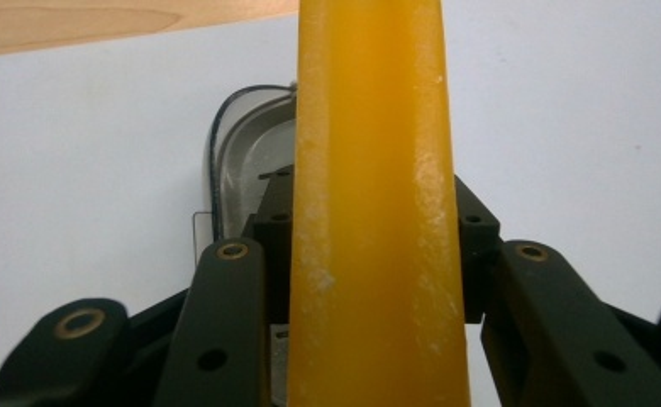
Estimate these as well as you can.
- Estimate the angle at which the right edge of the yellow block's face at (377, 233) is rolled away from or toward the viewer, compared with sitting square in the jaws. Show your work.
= Normal (right, down, forward): x=-0.03, y=-0.21, z=-0.98
Line between the fingertips: x=1.00, y=0.00, z=-0.02
Result: Toward by 1°.
